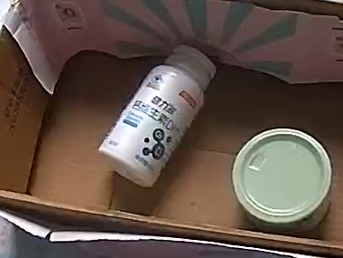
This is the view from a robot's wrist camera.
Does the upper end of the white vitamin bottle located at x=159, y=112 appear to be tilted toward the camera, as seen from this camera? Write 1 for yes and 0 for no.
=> 0
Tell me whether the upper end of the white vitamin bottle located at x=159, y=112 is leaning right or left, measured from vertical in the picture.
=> right
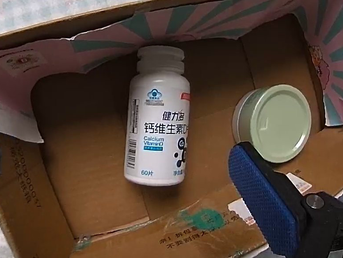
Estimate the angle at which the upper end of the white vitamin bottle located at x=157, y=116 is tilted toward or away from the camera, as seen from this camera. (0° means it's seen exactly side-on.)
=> away from the camera by 3 deg
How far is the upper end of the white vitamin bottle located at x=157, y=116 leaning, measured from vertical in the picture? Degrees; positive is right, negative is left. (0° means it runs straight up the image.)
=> 6
